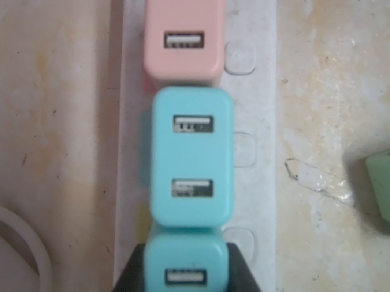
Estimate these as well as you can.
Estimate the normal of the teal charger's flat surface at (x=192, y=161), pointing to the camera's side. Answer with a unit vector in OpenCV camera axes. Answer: [0.05, 0.03, -1.00]
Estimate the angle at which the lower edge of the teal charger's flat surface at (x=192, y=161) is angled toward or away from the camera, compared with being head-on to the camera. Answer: away by 5°
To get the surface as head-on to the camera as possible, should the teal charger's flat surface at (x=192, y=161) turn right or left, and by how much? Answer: turn it left by 2°
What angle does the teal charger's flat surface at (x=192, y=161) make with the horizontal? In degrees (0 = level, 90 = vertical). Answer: 5°
